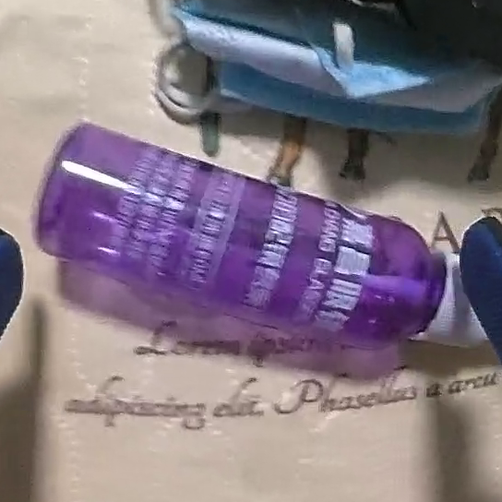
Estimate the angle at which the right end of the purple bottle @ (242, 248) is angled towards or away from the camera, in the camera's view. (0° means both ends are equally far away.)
4 degrees away from the camera
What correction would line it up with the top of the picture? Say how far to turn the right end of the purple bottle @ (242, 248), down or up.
Turn it 18 degrees up
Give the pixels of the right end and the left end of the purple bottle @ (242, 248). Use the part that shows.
(443, 306) and (46, 176)
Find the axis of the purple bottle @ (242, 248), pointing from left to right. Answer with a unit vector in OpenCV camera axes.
x=0.95, y=0.31, z=0.07
